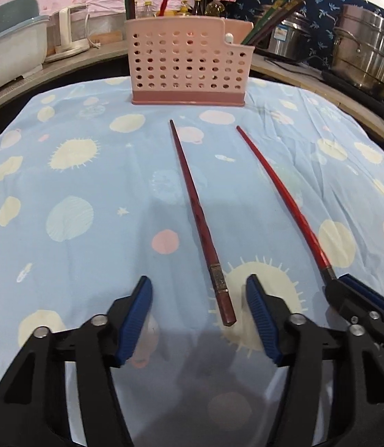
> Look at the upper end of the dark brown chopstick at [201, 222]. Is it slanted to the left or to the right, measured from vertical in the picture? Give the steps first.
Ends: upper [170, 120]; lower [231, 325]
Result: left
